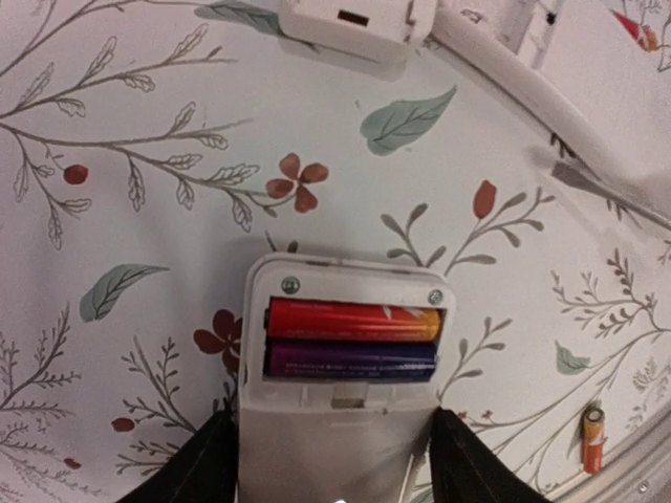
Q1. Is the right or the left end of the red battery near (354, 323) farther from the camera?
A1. Right

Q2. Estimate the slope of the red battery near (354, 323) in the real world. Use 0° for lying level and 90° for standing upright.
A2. 4°

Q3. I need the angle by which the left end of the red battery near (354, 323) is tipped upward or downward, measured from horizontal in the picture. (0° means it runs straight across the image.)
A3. 3° up

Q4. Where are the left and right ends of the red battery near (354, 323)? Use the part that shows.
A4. (268, 318) and (441, 326)

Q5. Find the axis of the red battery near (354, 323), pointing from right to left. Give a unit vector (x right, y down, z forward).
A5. (-0.97, -0.10, -0.24)

